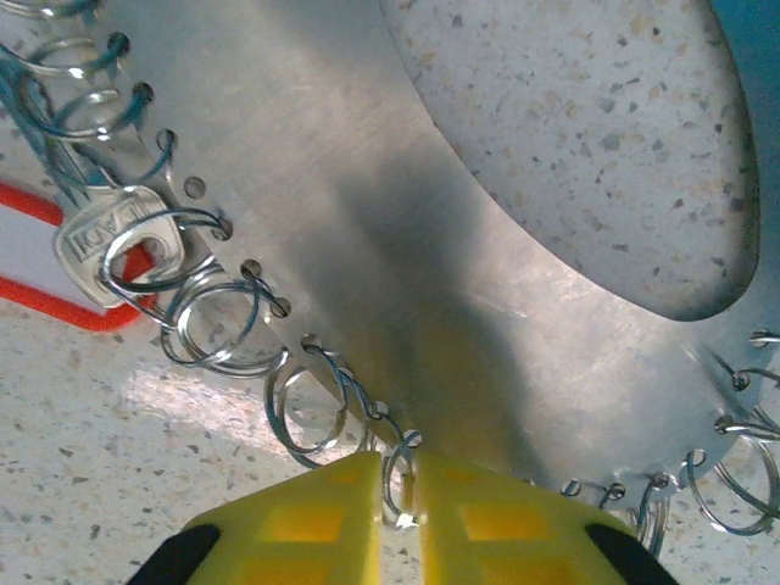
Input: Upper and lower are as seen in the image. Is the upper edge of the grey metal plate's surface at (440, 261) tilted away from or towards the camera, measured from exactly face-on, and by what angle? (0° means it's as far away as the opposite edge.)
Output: 7° towards the camera.
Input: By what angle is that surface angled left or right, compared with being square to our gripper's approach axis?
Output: 2° left.
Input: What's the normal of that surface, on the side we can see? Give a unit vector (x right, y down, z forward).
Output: [-0.05, 0.18, -0.98]
